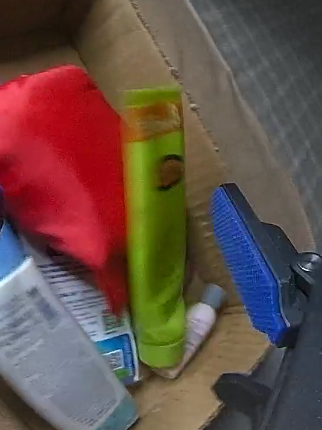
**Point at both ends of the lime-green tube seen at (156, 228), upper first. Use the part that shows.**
(149, 88) and (159, 367)

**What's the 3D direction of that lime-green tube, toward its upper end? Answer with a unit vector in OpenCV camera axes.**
x=-0.04, y=-0.96, z=-0.28

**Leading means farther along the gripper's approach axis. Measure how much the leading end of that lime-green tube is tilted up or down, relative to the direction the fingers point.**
up by 71°

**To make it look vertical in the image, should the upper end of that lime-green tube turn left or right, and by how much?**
turn it right by 2°

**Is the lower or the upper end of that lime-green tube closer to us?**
the upper end

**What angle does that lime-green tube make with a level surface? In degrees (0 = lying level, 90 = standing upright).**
19°

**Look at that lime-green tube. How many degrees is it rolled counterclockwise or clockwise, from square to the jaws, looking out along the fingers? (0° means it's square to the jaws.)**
counterclockwise by 4°

